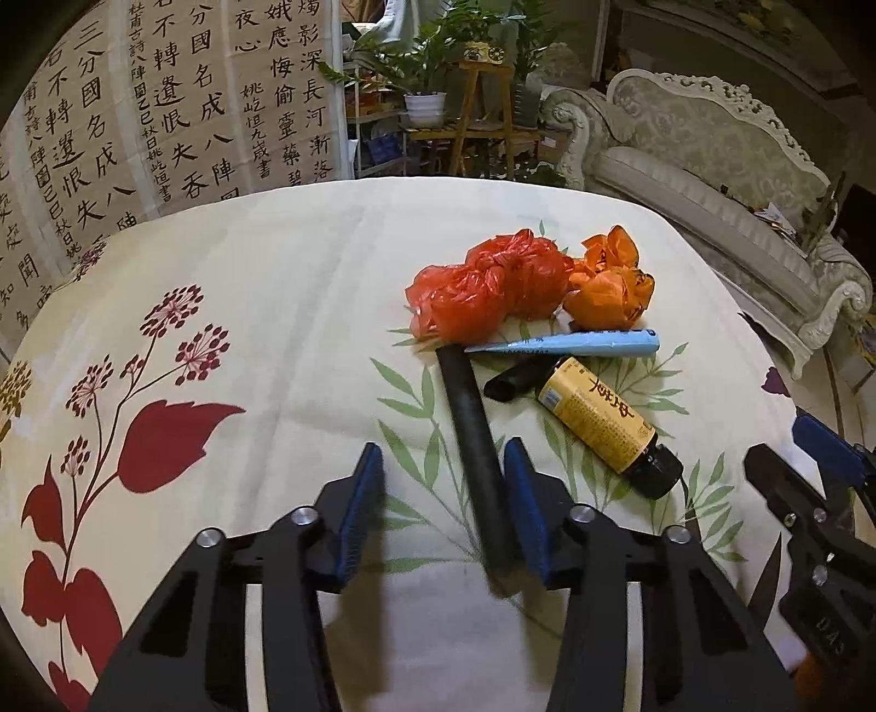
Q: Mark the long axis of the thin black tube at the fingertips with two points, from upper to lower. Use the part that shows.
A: x=450, y=344 and x=505, y=571
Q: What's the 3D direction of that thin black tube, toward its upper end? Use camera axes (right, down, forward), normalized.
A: (-0.17, -0.78, 0.61)
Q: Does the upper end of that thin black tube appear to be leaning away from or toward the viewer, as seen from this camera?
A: away
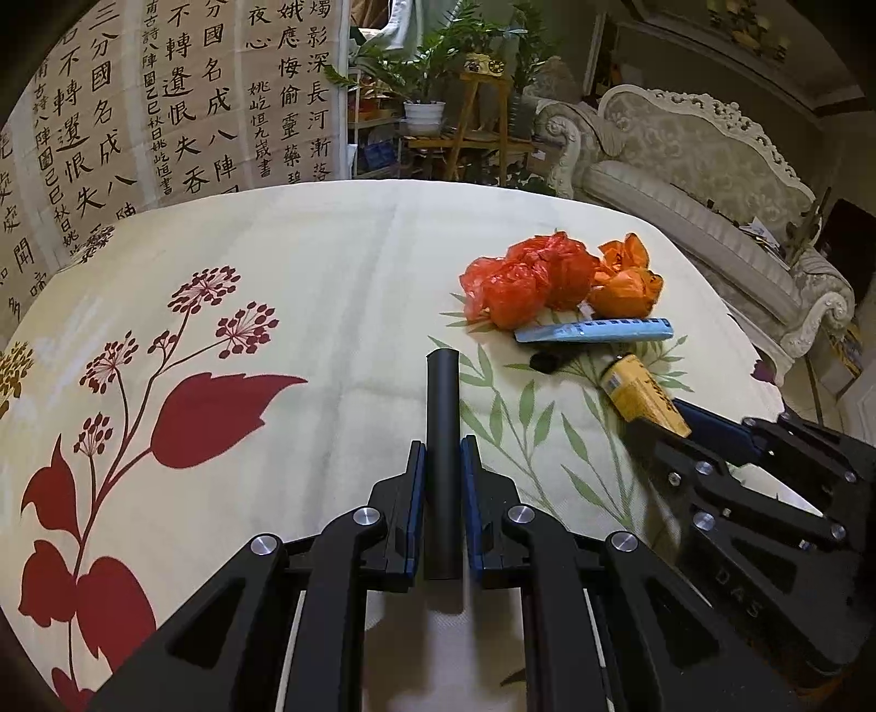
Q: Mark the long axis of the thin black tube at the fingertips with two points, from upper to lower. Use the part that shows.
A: x=442, y=348 and x=442, y=579
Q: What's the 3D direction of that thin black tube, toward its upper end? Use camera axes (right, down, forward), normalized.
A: (0.01, -0.77, 0.64)
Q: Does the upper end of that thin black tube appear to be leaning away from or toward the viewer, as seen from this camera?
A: away
